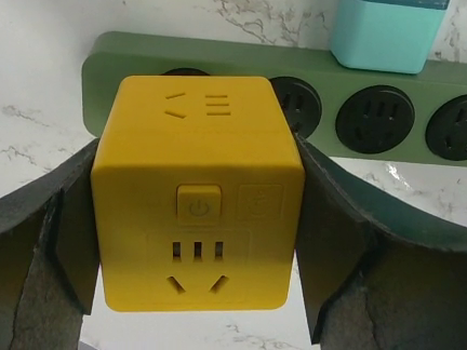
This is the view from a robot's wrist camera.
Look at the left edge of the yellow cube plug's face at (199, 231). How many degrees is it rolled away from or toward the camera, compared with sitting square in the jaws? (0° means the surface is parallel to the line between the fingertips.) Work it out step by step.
Normal (right, down, forward): [0.10, 0.56, -0.82]
Line between the fingertips: [1.00, -0.01, 0.06]
Result: toward the camera by 3 degrees
